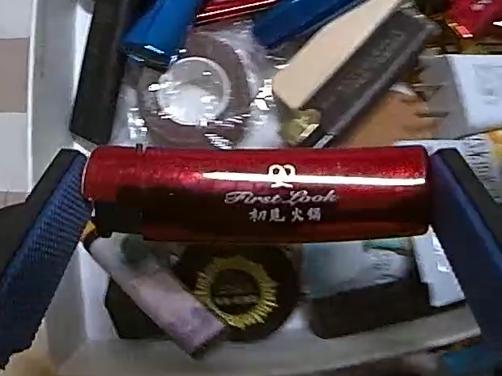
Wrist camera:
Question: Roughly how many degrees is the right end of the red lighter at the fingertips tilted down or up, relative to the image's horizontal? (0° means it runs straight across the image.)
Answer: 0 deg

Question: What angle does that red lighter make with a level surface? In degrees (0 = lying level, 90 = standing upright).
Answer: 4 deg

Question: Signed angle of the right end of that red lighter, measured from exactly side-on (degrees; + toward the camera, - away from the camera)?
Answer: -2

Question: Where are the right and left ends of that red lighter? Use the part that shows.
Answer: (429, 191) and (81, 190)

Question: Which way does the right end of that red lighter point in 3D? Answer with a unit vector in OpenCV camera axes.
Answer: (1.00, 0.00, 0.02)

